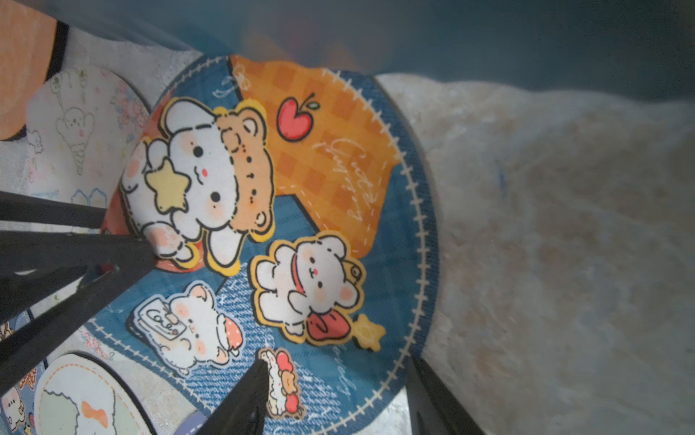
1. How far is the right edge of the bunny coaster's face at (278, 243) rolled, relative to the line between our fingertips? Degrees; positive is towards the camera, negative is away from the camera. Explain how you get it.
Normal (right, down, forward): (-0.29, 0.08, -0.95)
Line between the fingertips: (1.00, 0.01, 0.03)
Result: 19
